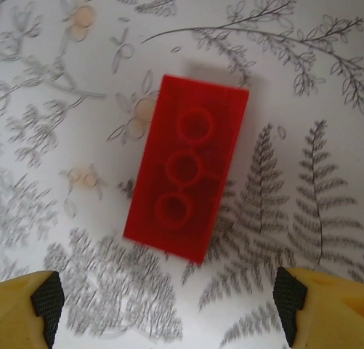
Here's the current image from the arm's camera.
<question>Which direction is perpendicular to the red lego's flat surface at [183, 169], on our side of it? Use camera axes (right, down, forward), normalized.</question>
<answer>(-0.17, 0.04, -0.99)</answer>
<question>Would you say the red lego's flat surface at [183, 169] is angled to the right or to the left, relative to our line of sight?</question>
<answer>to the left</answer>
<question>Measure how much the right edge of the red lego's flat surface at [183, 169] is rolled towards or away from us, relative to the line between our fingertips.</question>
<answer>13° towards us</answer>
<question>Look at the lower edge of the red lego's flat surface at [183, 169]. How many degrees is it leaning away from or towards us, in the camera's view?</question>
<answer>1° away from us</answer>
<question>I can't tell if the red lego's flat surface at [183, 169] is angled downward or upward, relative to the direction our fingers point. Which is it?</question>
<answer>upward</answer>
